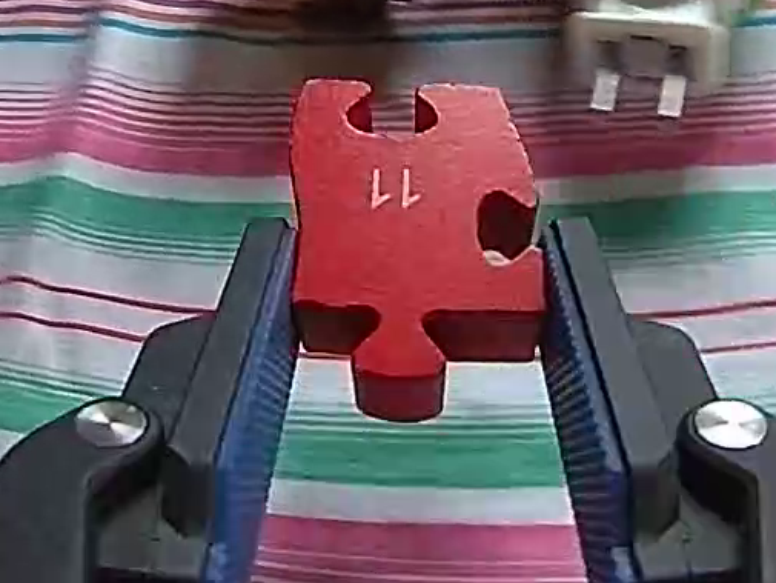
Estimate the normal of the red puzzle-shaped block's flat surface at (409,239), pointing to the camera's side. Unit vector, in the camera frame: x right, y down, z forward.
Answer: x=0.00, y=-0.51, z=-0.86
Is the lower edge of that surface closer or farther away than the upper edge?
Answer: closer
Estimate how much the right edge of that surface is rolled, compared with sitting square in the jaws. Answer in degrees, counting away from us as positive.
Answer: 1
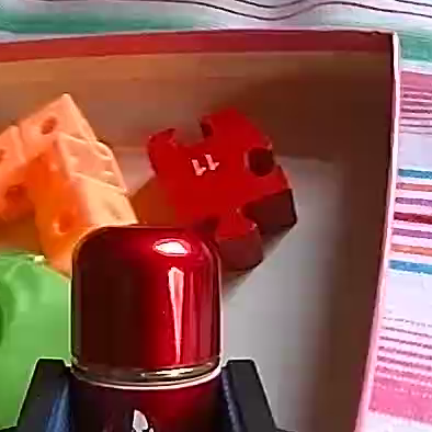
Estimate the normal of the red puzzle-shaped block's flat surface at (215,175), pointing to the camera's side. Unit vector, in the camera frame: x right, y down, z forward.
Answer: x=-0.23, y=-0.57, z=-0.79
